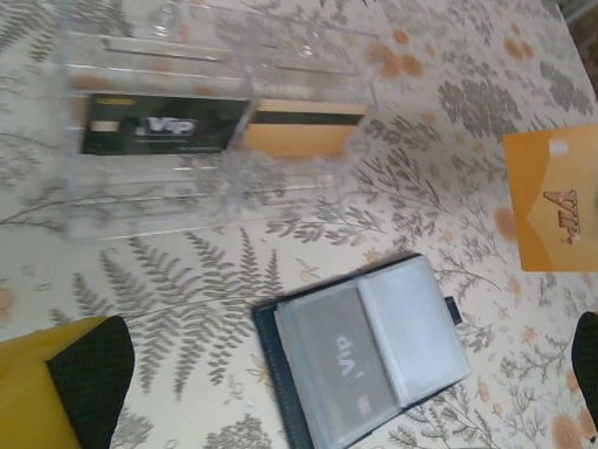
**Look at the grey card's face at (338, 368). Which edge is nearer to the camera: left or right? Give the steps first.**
Normal (right, down, forward): [0.43, -0.30, -0.85]
Result: the left edge

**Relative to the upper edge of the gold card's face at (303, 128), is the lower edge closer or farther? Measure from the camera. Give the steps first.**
Normal (right, down, forward): [0.32, 0.88, -0.35]
Result: farther

